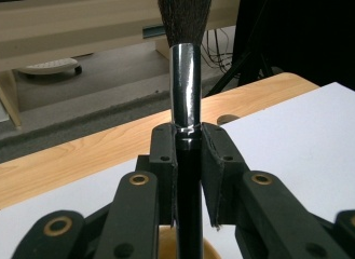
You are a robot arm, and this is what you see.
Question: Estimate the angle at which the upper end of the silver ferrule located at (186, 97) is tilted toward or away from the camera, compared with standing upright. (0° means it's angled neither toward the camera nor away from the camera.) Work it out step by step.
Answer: Ends: upper (184, 43); lower (188, 149)
Axis, lower to upper (right, down, forward): [-0.04, -1.00, -0.04]
Up: [-0.01, -0.80, -0.60]
Result: 35° away.

